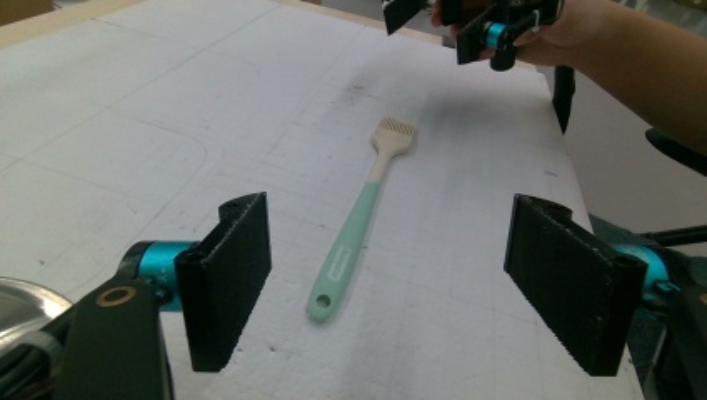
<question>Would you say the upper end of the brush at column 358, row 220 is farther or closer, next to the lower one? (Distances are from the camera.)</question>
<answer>farther</answer>
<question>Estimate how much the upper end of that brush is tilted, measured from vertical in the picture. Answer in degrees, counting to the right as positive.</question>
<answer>22</answer>
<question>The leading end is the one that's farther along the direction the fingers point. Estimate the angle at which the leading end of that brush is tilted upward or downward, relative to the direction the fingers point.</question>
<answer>24 deg up</answer>
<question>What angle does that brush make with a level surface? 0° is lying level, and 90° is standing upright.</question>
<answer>1 deg</answer>
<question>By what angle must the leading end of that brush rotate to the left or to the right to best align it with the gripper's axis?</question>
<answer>turn it 18 deg left</answer>
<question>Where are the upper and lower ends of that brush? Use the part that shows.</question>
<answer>column 399, row 120 and column 316, row 322</answer>
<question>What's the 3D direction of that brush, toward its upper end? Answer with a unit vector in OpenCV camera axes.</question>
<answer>x=0.29, y=-0.64, z=0.71</answer>
